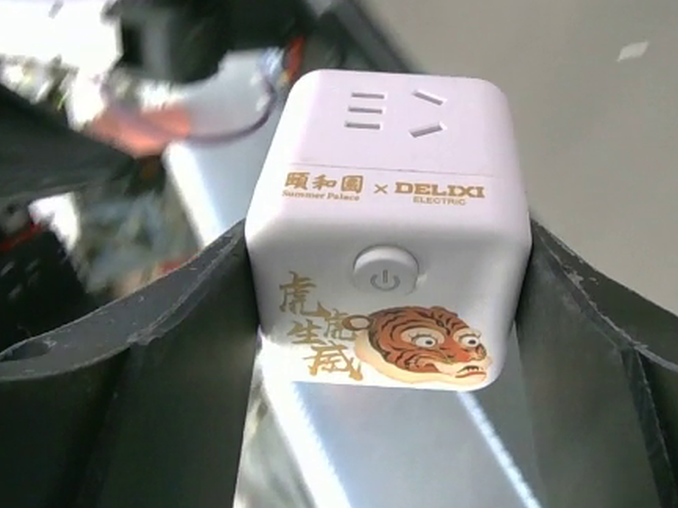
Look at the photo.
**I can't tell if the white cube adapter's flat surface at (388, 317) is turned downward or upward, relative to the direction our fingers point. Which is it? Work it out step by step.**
Normal (right, down, forward): x=-0.11, y=0.65, z=-0.75
Fingers: x=0.06, y=-0.86, z=0.50
Result: up

